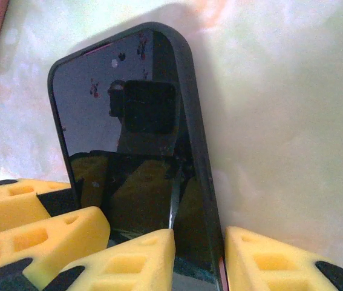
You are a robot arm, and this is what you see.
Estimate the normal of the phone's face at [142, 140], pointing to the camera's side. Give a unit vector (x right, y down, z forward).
(-0.53, 0.20, -0.83)
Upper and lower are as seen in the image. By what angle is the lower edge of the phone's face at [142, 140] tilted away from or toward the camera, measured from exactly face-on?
Away by 14 deg.
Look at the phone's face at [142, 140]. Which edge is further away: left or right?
Left.
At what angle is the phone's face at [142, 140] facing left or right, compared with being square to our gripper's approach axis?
Left by 26 deg.
